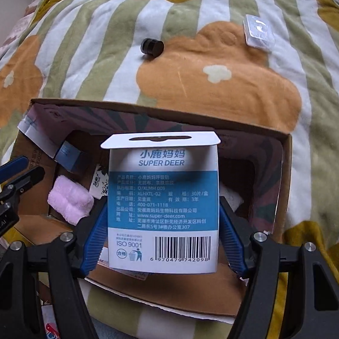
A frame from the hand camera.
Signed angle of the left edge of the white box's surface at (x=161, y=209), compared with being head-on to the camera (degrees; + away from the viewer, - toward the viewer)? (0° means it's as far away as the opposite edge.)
5
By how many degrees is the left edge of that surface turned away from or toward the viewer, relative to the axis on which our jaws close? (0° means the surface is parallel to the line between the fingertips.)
Away by 5 deg.
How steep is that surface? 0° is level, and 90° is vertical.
10 deg.
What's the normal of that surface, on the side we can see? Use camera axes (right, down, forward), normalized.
(-0.05, -0.09, -1.00)
